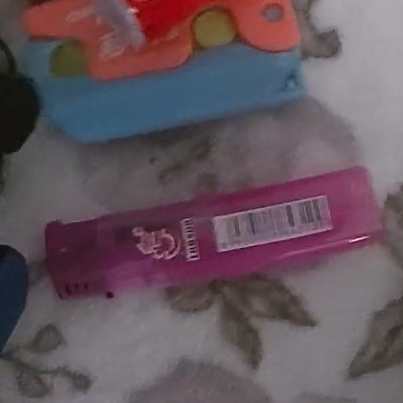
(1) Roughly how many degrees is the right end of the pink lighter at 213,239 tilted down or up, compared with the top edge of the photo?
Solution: up by 12 degrees
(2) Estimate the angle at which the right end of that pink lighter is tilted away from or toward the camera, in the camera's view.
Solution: toward by 5 degrees
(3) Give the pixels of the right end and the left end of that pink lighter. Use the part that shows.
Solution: 377,199 and 47,268
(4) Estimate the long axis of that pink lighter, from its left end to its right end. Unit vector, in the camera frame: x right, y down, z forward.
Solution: (0.98, -0.21, -0.08)
